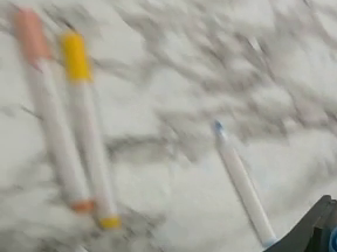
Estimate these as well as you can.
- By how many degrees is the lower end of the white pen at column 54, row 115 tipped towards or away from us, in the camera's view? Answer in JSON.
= {"direction": "towards", "degrees": 4}
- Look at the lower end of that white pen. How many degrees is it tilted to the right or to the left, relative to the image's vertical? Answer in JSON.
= {"direction": "right", "degrees": 16}
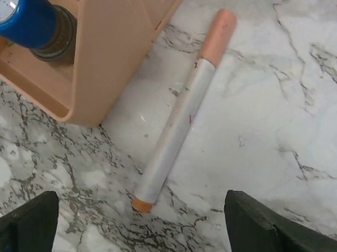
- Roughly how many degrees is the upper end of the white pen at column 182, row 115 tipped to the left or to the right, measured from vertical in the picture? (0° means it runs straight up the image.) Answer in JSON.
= {"direction": "right", "degrees": 24}
